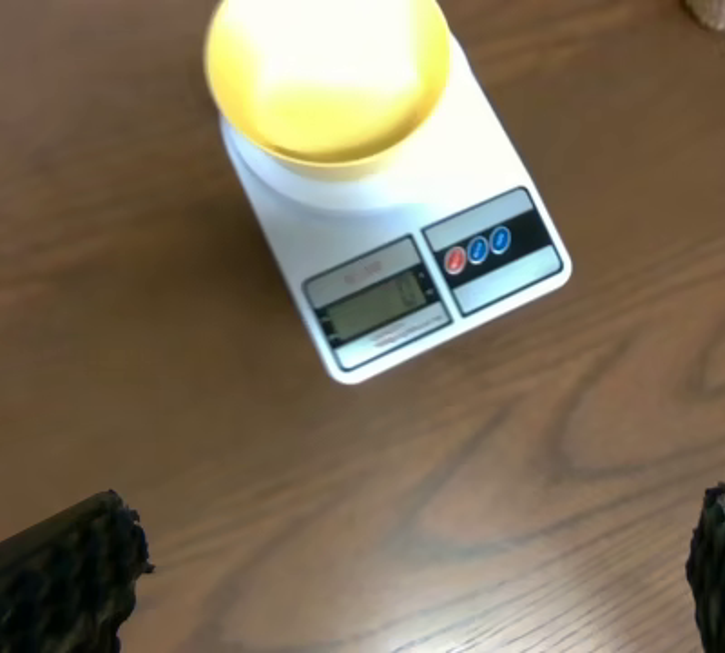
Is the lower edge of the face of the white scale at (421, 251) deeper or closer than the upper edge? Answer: Closer
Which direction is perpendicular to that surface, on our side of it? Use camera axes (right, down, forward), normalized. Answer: x=0.01, y=-0.12, z=-0.99
